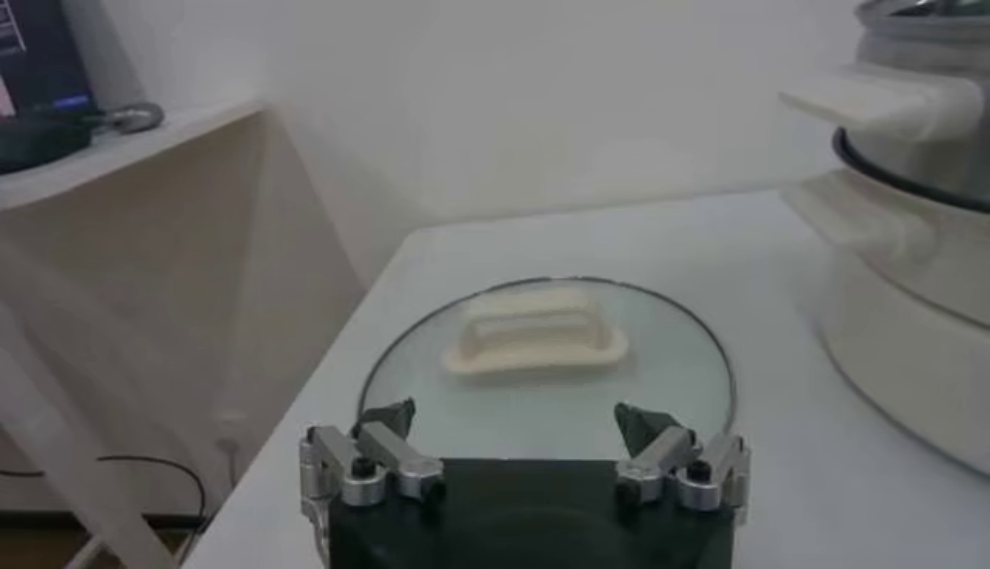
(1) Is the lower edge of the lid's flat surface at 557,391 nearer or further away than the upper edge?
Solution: nearer
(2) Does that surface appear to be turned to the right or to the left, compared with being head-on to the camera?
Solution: left
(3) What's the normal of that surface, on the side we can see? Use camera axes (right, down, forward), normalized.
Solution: [-0.18, -0.83, -0.53]
